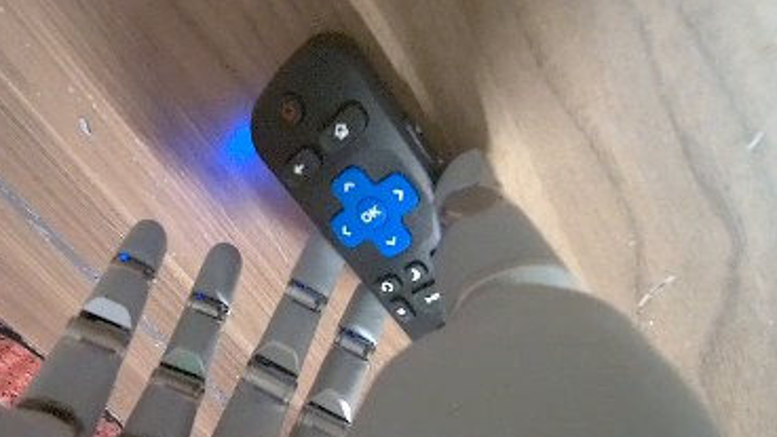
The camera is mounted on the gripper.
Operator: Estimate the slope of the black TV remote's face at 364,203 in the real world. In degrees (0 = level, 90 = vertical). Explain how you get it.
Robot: Normal (right, down, forward): x=-0.09, y=0.42, z=-0.90
Up: x=-0.33, y=0.59, z=-0.74
Result: 19 degrees
